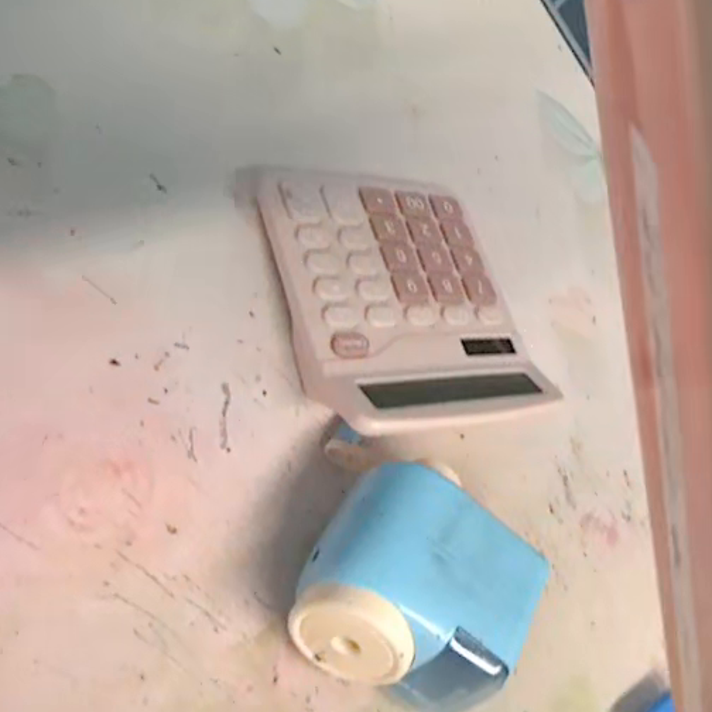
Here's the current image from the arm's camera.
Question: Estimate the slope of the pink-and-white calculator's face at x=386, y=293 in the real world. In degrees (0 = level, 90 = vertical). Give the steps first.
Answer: Normal (right, down, forward): (0.44, -0.53, -0.72)
Up: (0.48, -0.41, -0.77)
Result: 8°

